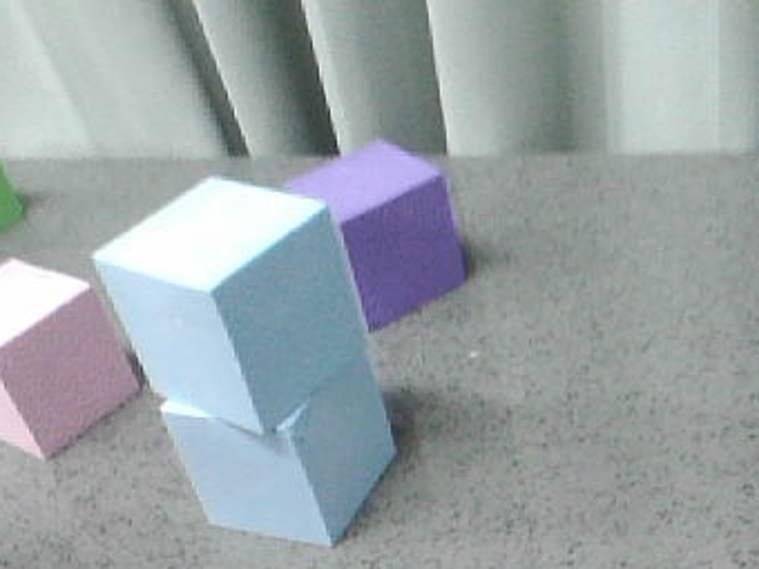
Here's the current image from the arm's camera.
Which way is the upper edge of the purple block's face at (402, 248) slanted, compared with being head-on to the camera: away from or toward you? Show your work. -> Normal (right, down, forward): [0.52, 0.32, -0.79]
Result: Toward me.
